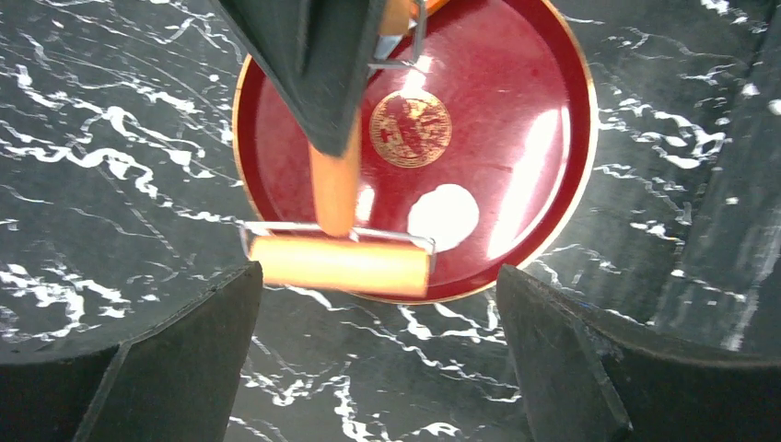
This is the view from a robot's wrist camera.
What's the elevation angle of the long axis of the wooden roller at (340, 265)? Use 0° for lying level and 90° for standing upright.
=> 1 deg
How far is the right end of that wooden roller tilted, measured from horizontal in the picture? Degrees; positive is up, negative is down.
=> -5
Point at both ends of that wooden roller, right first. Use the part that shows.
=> (428, 273) and (248, 256)
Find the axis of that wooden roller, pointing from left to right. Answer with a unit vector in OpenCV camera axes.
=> (1.00, 0.09, -0.02)
